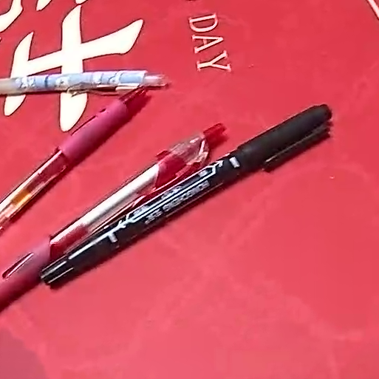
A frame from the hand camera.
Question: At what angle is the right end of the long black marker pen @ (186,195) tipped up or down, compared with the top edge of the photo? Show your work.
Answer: Ends: right (332,113); left (42,281)
Result: 30 deg up

